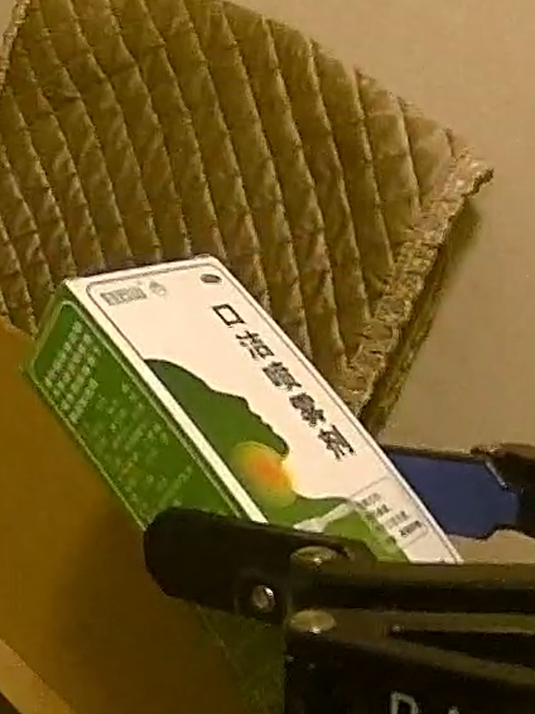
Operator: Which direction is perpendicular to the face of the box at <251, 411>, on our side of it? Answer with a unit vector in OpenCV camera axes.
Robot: x=0.49, y=-0.67, z=-0.56
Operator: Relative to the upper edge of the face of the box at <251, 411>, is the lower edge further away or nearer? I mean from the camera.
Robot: Nearer.
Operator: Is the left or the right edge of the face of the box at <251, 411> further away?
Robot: The right edge.
